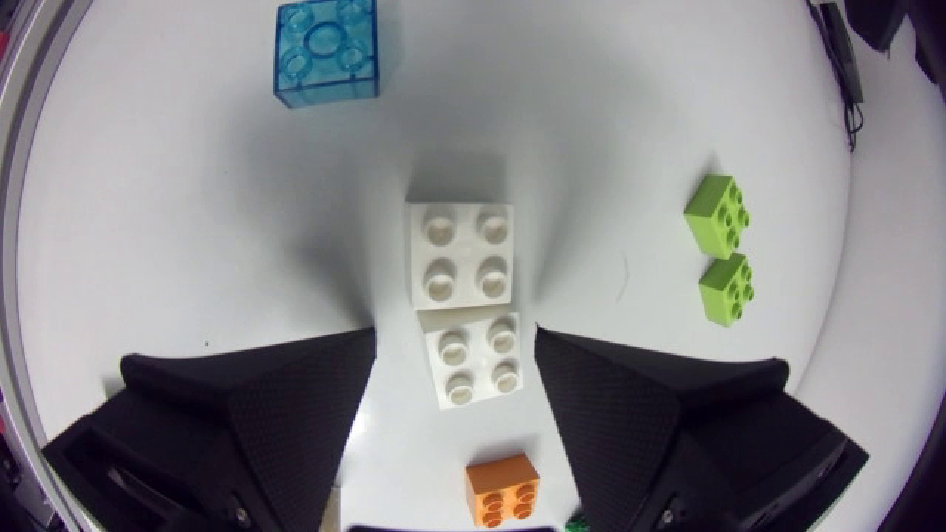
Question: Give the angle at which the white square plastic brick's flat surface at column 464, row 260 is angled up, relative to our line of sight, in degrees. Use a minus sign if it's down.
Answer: -11

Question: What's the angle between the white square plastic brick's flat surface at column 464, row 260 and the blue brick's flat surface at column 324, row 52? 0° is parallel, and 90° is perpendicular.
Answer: 4°.

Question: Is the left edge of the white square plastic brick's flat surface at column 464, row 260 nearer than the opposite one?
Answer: Yes.

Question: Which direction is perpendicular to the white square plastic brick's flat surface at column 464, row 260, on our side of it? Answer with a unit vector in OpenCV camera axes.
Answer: x=0.25, y=0.20, z=-0.95

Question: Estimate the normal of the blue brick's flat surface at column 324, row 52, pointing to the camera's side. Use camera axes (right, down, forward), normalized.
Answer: x=0.27, y=0.26, z=-0.93

